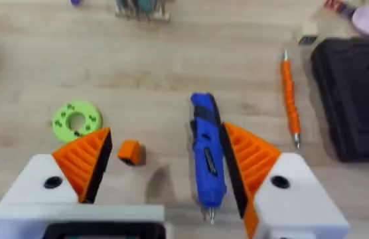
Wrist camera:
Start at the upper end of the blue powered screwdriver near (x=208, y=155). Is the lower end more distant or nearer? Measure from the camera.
Nearer
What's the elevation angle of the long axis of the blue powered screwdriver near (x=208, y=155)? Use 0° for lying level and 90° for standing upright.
1 deg
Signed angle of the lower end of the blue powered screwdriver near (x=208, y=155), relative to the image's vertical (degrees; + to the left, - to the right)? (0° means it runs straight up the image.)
-3
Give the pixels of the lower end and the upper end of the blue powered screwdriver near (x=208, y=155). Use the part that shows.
(x=211, y=223) and (x=204, y=92)
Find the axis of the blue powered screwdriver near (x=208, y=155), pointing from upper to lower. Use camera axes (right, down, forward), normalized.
(0.01, 0.93, -0.38)
